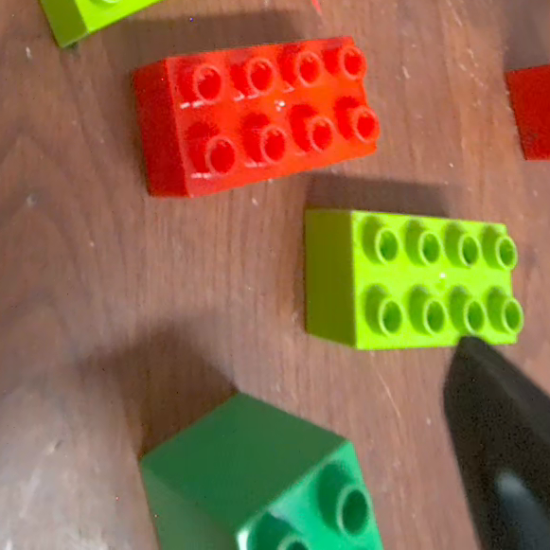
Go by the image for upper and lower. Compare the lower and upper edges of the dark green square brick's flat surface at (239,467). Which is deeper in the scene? the upper edge
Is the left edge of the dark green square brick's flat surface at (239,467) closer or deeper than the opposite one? deeper
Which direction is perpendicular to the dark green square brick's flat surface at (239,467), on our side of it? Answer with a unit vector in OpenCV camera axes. [-0.28, -0.91, -0.30]
